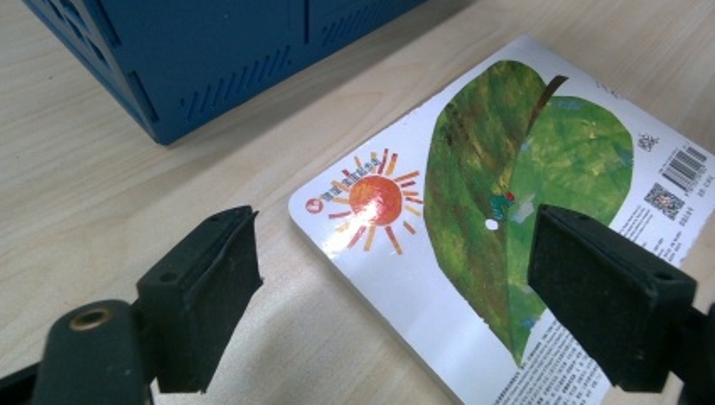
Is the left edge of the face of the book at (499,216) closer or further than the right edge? Closer
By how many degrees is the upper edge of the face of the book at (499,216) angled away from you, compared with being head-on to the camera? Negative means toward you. 29
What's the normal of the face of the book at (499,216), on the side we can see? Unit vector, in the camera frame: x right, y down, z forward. x=0.09, y=-0.48, z=-0.87
